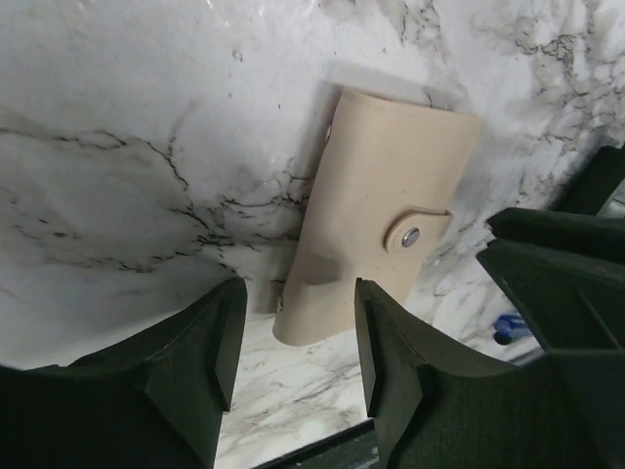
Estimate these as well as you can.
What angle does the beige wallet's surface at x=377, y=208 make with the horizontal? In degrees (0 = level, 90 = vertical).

3°

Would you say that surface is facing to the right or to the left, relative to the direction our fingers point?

right

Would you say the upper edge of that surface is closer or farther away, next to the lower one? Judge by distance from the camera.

closer

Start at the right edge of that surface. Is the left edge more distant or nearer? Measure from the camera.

nearer

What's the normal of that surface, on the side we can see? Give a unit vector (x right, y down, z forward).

x=0.55, y=0.50, z=-0.67

